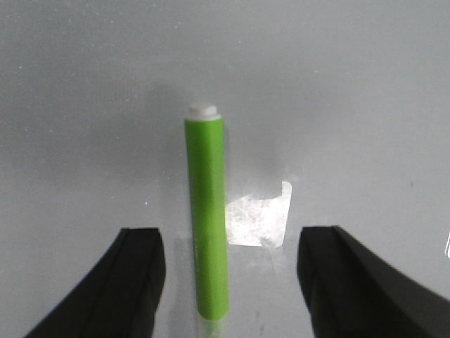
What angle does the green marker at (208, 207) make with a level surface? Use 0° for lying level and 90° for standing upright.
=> 3 degrees
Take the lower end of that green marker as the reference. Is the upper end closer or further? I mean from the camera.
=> Closer
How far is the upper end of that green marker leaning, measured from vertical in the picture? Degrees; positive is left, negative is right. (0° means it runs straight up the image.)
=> 3
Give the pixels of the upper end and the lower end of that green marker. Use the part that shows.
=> (201, 105) and (214, 320)
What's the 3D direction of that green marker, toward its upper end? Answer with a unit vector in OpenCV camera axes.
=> [-0.04, -0.95, -0.31]
